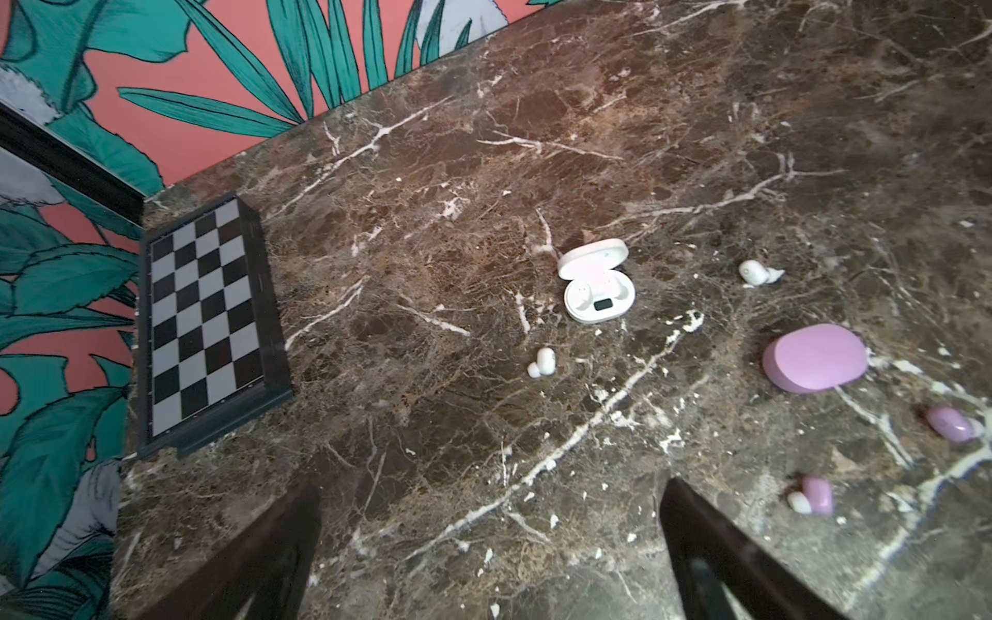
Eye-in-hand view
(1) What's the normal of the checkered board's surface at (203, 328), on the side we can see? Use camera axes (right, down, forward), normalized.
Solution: [-0.15, -0.37, -0.91]
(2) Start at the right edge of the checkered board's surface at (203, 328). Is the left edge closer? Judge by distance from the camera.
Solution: No.
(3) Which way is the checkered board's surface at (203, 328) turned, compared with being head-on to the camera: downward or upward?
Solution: Upward.
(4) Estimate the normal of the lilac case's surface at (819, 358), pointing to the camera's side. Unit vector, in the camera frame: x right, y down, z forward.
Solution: [-0.19, -0.39, -0.90]
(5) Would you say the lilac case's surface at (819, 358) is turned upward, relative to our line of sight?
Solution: Yes.
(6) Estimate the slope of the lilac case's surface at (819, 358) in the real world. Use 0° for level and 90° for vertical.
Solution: 2 degrees.
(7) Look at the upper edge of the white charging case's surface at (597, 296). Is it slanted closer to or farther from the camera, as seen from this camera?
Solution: Farther from the camera.
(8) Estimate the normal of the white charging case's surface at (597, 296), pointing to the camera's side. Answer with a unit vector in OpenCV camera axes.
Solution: [-0.16, -0.36, -0.92]
